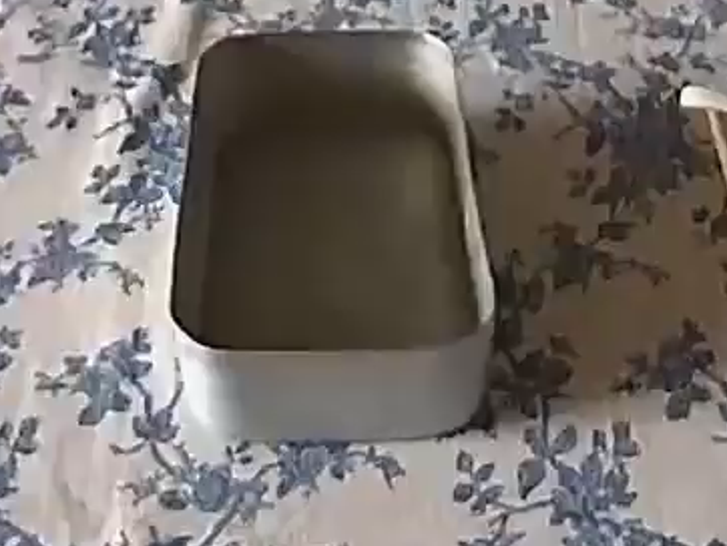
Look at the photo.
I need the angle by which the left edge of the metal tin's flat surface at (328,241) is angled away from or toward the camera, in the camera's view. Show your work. Normal (right, down, forward): (-0.01, -0.70, -0.71)
Result: away by 2 degrees
